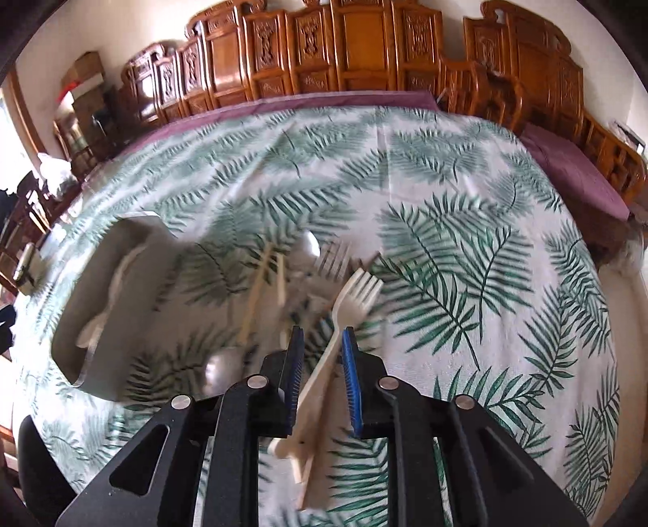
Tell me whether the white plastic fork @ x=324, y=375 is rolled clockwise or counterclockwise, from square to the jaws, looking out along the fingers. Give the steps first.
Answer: Ends: upper x=362, y=269; lower x=282, y=476
Axis, lower to upper (right, down, forward): x=0.34, y=-0.80, z=0.50
Fingers: x=-0.01, y=-0.22, z=0.98
Result: CW
